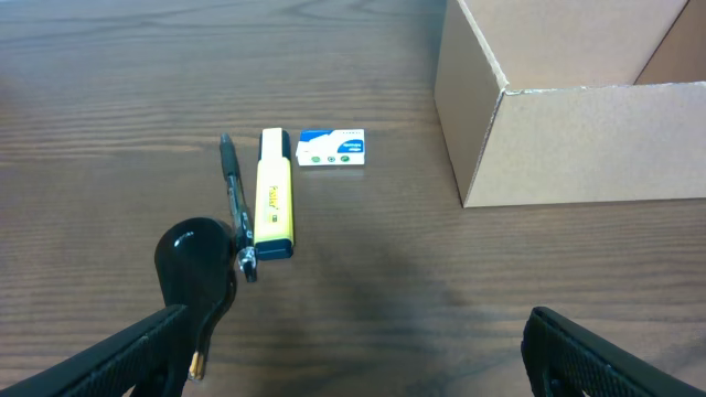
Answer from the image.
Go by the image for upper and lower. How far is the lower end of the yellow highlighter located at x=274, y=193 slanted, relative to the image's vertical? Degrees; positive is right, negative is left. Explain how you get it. Ends: lower x=275, y=259; upper x=273, y=128
Result: 1
